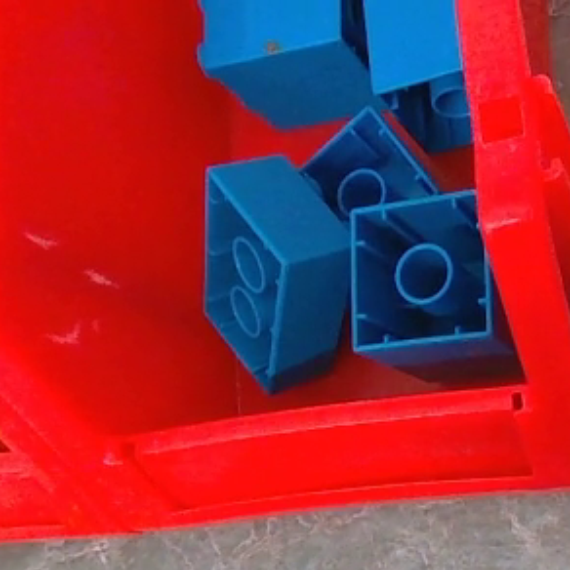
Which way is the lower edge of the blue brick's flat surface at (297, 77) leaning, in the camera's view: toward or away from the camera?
away
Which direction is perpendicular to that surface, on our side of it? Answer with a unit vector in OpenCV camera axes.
(-0.06, 0.93, -0.35)
